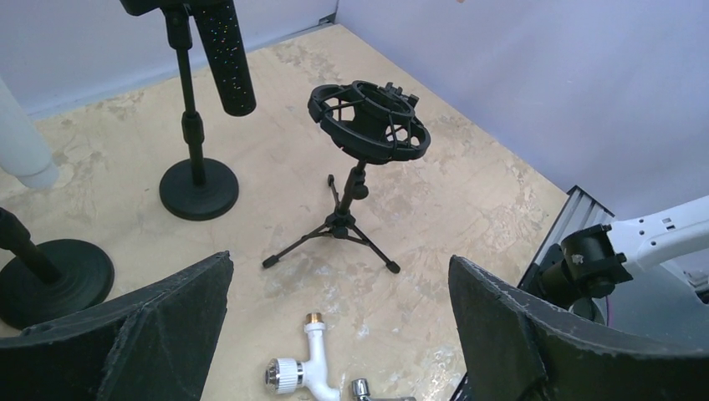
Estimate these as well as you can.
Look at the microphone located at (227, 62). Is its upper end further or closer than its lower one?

Closer.

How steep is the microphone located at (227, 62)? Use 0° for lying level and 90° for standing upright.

79 degrees.

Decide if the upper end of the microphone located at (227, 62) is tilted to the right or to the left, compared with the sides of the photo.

To the left.

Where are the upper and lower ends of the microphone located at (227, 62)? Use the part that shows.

(212, 2) and (241, 116)

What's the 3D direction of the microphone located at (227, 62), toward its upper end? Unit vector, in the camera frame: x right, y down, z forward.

[0.06, -0.58, -0.82]

